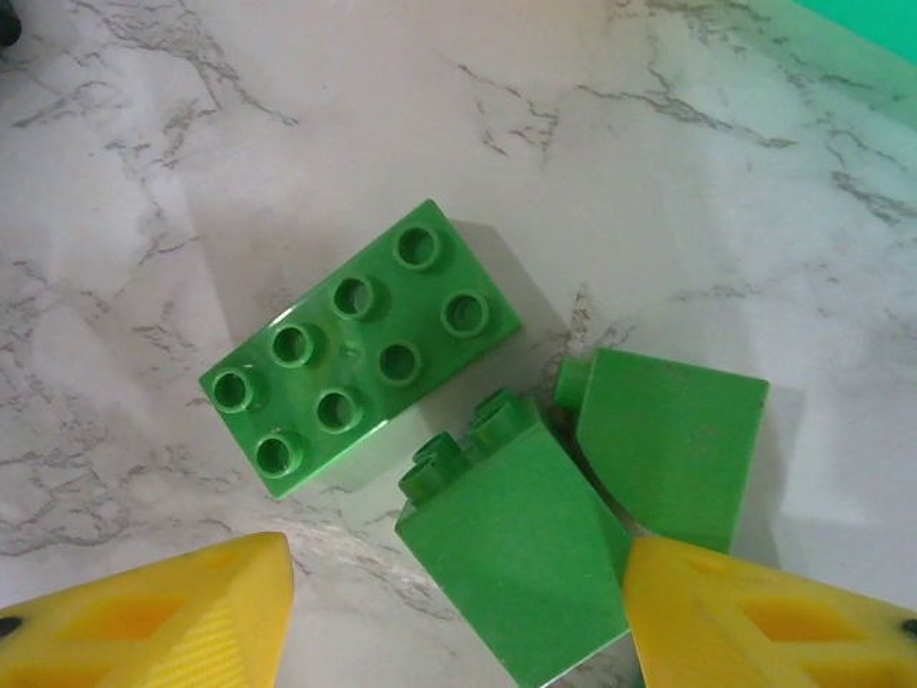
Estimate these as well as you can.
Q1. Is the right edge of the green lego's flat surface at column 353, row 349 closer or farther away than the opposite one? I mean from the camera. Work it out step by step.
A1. Normal (right, down, forward): [-0.16, -0.01, -0.99]
Result: closer

